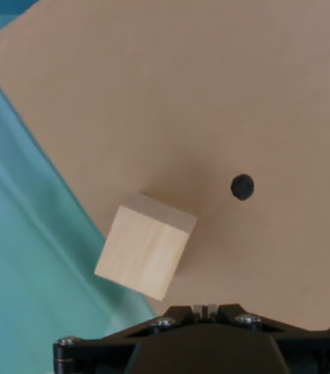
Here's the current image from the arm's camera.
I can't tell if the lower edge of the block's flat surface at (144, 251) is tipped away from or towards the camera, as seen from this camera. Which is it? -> Away from the camera
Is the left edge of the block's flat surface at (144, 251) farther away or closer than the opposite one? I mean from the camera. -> Farther away
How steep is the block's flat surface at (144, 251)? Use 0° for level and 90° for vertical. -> 1 degree
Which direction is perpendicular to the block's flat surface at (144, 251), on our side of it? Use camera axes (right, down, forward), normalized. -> (-0.17, 0.14, -0.98)
